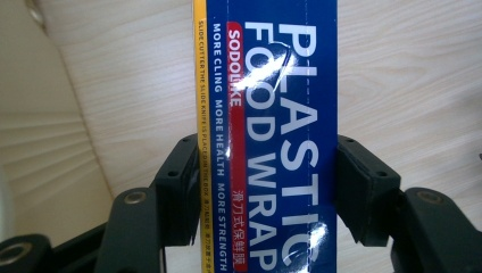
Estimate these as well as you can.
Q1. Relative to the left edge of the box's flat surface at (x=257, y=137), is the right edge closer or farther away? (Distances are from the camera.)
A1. Farther away

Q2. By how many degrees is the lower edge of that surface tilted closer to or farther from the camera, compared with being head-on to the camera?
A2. Farther by 3 deg

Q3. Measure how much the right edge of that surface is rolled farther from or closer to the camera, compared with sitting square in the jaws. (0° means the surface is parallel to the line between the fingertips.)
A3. Farther by 6 deg

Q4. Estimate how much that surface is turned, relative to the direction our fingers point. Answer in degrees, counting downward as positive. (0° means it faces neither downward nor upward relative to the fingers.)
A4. -15

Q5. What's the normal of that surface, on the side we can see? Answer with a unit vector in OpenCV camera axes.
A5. x=0.10, y=0.05, z=-0.99

